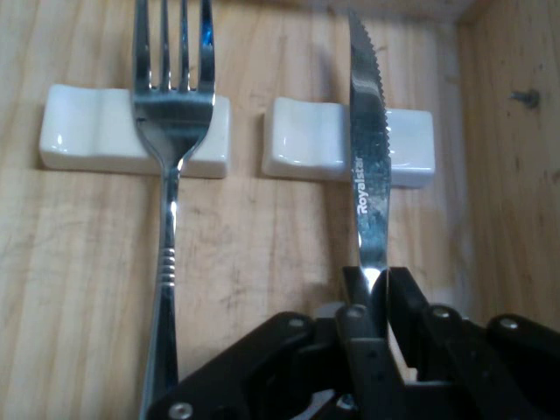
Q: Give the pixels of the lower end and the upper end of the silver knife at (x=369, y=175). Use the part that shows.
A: (x=375, y=335) and (x=364, y=9)
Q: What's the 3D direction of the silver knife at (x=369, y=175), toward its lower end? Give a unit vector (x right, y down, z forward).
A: x=-0.04, y=0.92, z=-0.39
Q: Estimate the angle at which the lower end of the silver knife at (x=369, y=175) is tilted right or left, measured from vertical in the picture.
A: Right by 2°.
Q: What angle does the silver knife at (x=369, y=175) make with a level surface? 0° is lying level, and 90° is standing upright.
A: 4°.
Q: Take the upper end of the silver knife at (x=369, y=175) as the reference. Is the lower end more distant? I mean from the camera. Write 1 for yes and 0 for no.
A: 0
